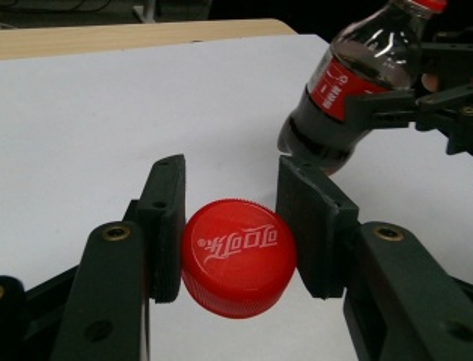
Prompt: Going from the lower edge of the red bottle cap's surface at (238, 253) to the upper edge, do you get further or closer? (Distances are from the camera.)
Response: further

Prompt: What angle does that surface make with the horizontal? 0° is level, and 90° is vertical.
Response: 12°

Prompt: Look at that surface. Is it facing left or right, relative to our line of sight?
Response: right

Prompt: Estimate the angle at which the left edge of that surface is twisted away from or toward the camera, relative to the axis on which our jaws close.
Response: 4° toward the camera

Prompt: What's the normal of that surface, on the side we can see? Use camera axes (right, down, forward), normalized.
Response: x=0.13, y=-0.59, z=-0.80

